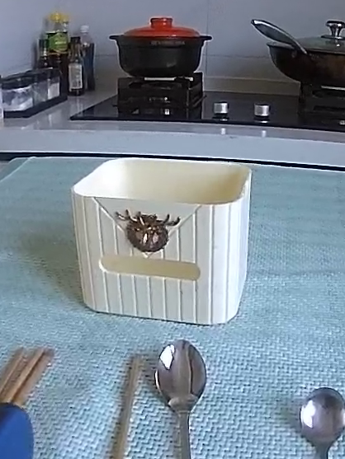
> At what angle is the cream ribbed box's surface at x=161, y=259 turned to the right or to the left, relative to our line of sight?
Left by 17°.
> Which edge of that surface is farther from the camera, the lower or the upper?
Lower.
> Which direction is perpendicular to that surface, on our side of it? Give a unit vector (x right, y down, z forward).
(-0.24, 0.41, -0.88)
